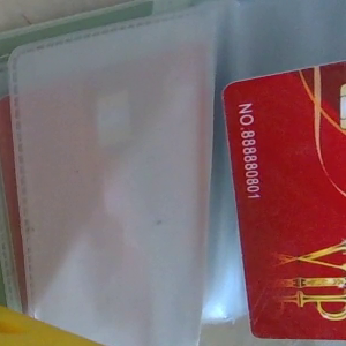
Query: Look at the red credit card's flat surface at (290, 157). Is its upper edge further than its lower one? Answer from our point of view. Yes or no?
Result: no
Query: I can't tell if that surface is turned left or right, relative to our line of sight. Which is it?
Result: right
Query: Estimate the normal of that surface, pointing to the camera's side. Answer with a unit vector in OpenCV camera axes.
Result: [0.10, 0.51, -0.85]
